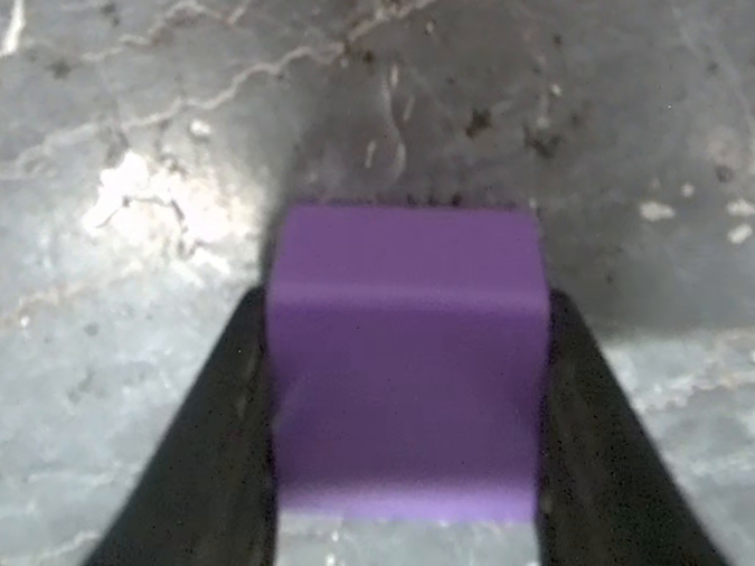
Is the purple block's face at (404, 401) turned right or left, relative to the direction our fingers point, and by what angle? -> 0 degrees
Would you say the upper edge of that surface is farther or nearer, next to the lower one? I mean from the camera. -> Nearer
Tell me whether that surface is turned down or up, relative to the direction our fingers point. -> Up
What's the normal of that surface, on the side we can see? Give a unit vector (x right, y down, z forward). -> [-0.04, 0.56, -0.83]
